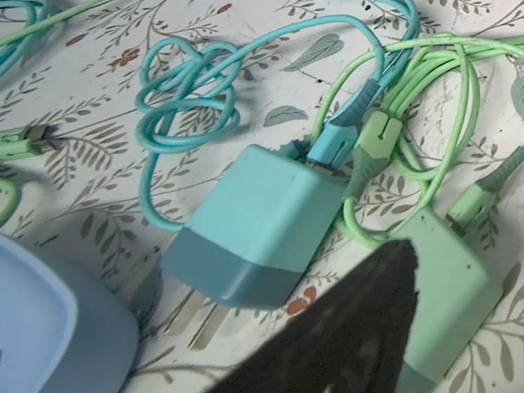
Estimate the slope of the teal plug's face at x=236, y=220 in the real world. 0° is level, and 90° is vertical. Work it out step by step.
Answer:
Normal (right, down, forward): (-0.64, -0.33, -0.69)
Up: (-0.55, -0.47, -0.69)
Result: 10 deg
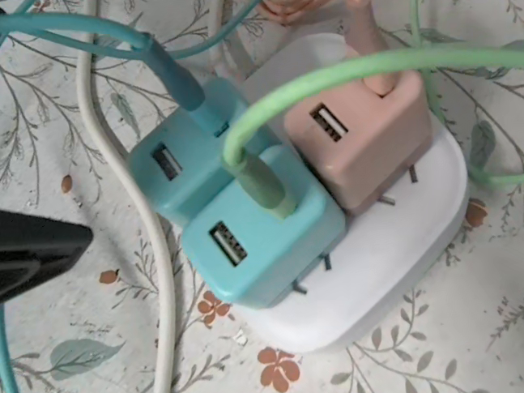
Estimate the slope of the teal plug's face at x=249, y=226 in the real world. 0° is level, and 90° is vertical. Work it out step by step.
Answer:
Normal (right, down, forward): (-0.29, -0.19, -0.94)
Up: (-0.33, -0.27, -0.90)
Result: 5 deg
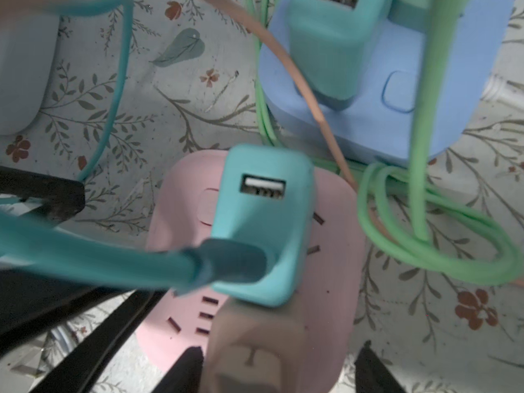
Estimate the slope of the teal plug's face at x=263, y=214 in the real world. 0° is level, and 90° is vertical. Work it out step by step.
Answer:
Normal (right, down, forward): (-0.18, -0.11, -0.98)
Up: (-0.20, -0.12, -0.97)
Result: 1 deg
